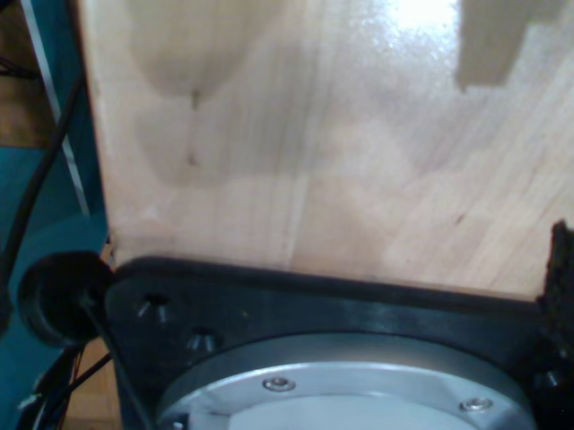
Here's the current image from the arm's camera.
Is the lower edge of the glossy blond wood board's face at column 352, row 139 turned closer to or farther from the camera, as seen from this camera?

Farther from the camera

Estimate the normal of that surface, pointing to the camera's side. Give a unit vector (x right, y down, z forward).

x=-0.03, y=0.68, z=-0.73

